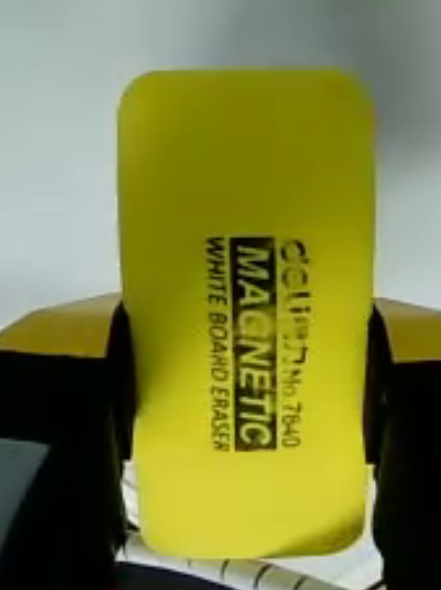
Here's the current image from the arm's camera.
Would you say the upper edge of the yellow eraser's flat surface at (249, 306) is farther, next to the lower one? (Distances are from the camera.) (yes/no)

No

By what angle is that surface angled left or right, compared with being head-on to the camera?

Right by 4 degrees

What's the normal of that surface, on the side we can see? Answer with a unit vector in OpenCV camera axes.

(0.02, 0.15, -0.99)

